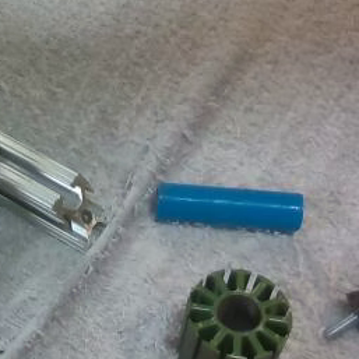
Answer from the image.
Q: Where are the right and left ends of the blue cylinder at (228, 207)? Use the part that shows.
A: (303, 215) and (157, 199)
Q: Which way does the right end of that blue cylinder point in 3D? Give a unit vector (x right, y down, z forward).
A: [0.99, 0.11, 0.04]
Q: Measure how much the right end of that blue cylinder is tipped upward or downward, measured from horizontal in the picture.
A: 6 degrees downward
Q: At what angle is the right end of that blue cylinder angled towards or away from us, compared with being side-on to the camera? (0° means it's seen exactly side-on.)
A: 5 degrees away from us
